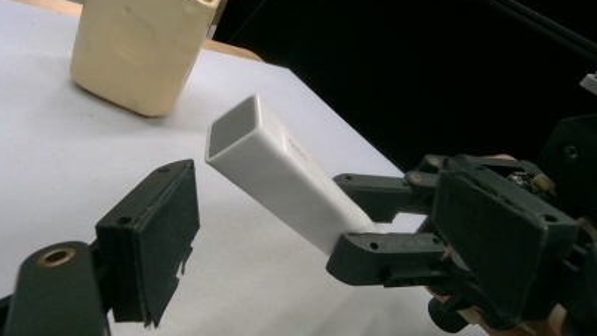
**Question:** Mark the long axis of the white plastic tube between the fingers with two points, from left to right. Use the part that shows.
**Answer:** (215, 120) and (366, 249)

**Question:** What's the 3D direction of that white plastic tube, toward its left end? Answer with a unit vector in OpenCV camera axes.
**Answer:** (-0.60, -0.55, -0.59)

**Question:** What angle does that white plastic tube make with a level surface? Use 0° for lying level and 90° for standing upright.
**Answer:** 20°

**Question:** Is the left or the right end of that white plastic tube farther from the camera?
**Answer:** the right end

